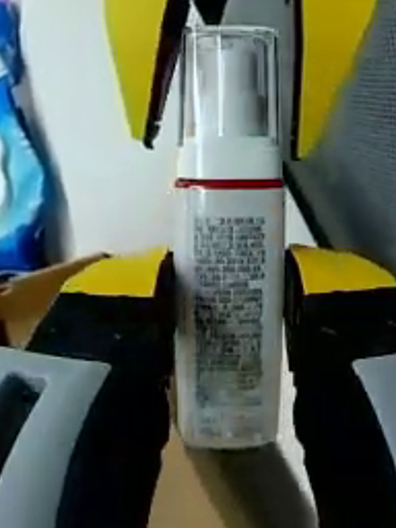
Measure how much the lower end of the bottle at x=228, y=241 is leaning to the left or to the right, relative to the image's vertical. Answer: to the left by 1°
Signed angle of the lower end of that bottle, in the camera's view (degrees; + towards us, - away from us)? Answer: -9
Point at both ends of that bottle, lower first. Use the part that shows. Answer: x=226, y=448 and x=230, y=27
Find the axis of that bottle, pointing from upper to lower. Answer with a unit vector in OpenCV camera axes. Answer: x=-0.01, y=0.99, z=0.17
